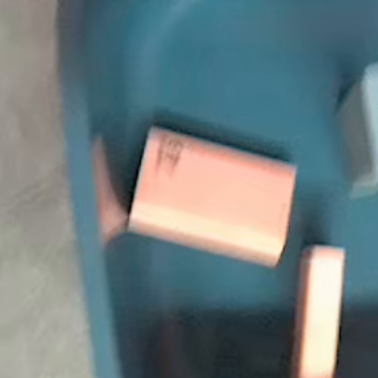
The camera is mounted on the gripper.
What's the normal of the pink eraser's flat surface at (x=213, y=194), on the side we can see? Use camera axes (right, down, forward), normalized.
x=0.10, y=-0.33, z=-0.94
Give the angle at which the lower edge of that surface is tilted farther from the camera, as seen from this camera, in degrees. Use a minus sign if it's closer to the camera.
-19
